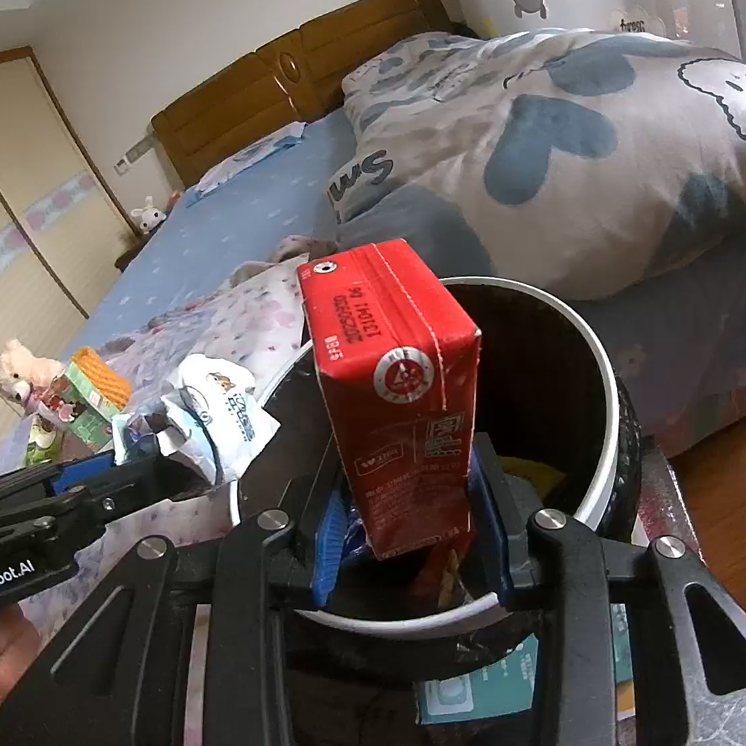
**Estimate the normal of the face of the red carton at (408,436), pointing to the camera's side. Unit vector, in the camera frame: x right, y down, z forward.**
x=0.14, y=0.63, z=-0.76

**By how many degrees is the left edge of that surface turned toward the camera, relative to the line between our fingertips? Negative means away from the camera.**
12

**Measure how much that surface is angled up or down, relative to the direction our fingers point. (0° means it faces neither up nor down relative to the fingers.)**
20 deg down

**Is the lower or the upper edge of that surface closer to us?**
upper

